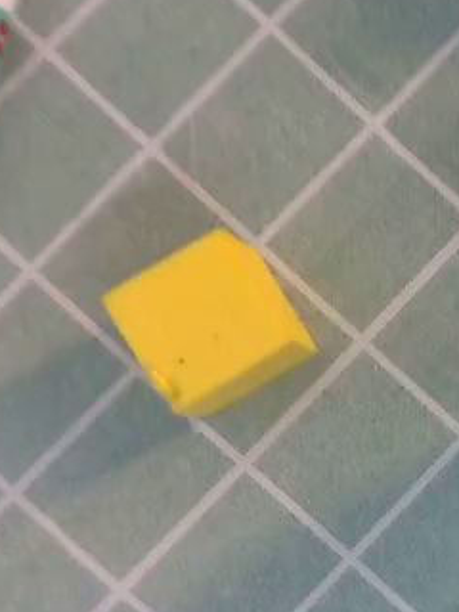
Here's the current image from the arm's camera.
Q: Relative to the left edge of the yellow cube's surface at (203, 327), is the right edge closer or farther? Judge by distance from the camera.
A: Closer.
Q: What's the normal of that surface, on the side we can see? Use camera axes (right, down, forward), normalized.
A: [-0.27, -0.13, -0.96]
